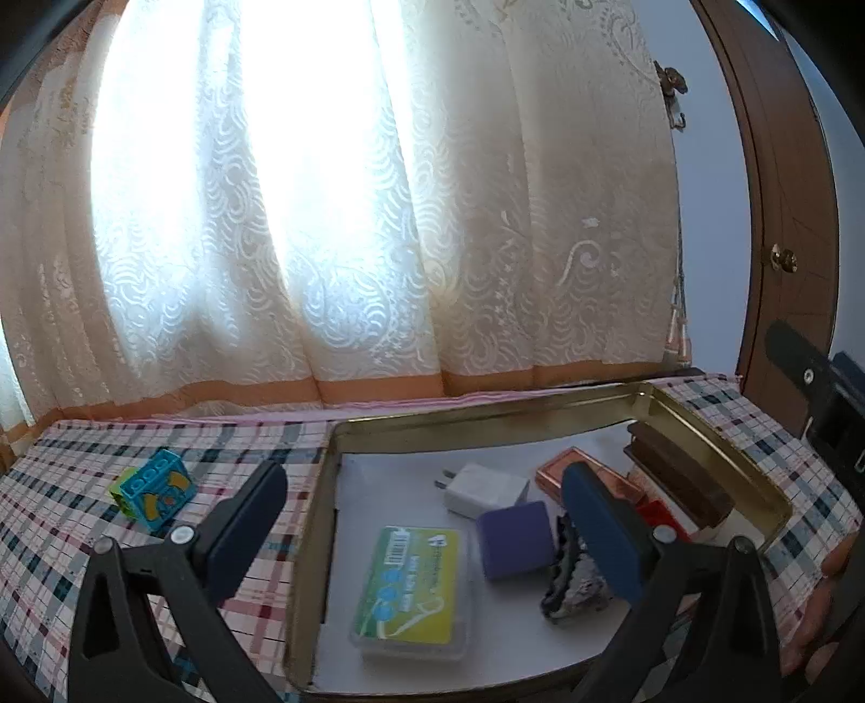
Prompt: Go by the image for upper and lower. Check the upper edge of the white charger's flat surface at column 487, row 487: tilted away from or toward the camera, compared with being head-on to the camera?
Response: Away from the camera.

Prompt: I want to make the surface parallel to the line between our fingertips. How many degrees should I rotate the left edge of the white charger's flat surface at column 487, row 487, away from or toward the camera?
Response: Turn it 9° toward the camera.

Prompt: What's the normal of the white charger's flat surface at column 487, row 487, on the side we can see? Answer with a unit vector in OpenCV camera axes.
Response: x=-0.14, y=-0.91, z=-0.39

